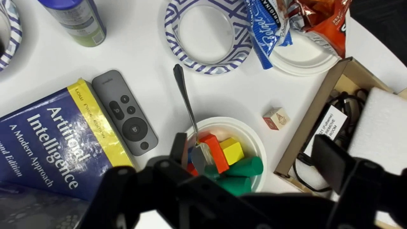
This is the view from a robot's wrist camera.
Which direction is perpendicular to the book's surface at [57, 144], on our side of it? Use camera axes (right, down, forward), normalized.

x=0.22, y=0.01, z=-0.97

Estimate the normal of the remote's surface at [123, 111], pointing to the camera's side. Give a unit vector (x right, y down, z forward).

x=0.25, y=-0.01, z=-0.97

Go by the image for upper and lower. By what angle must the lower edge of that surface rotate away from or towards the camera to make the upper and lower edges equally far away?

Turn it away from the camera by 1 degree

